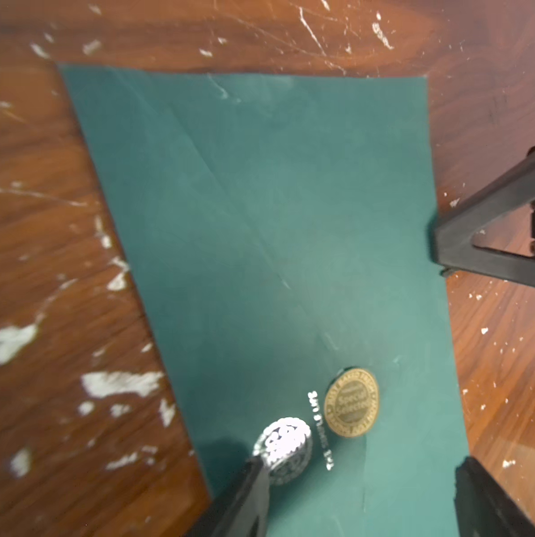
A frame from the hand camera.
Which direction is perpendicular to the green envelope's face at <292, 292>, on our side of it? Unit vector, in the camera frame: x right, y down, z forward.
(0.34, -0.10, -0.93)
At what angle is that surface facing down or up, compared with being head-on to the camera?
up by 2 deg
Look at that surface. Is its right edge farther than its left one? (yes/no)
yes
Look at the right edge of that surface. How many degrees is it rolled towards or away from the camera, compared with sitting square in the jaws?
away from the camera by 37 deg
